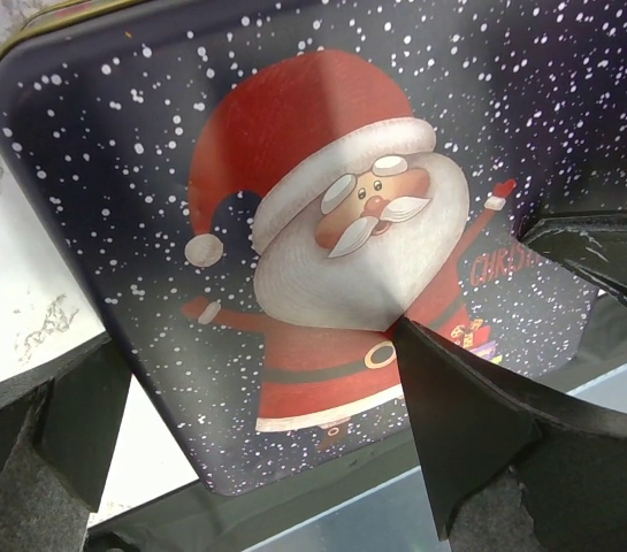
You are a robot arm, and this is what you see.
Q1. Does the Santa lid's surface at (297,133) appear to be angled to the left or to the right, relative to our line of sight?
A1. Right.

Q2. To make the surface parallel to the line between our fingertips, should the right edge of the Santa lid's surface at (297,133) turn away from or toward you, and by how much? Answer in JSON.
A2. {"turn": "toward", "degrees": 21}

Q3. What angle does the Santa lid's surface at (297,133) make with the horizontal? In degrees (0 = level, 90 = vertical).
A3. 3°.

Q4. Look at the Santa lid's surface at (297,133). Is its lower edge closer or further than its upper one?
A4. Further.

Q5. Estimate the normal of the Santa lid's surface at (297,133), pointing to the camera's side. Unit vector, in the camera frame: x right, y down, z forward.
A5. [0.43, 0.58, -0.70]

